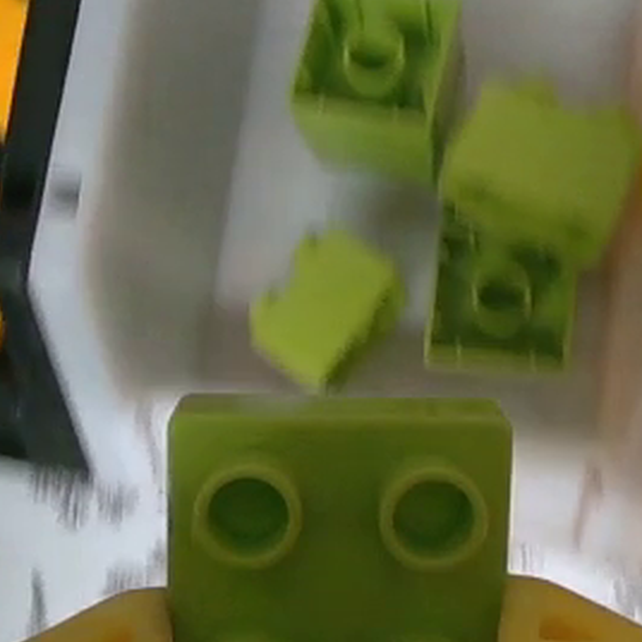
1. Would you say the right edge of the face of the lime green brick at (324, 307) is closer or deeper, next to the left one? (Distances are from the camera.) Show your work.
Normal (right, down, forward): [-0.20, -0.12, -0.97]
Result: Closer.
